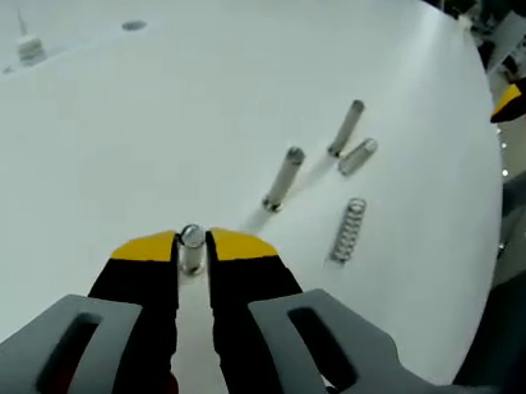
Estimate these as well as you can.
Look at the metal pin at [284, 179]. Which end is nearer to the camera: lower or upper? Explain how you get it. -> Ends: lower [268, 210]; upper [299, 147]
Axis, upper to lower (right, down, forward): (-0.24, 0.53, 0.82)
Result: the upper end
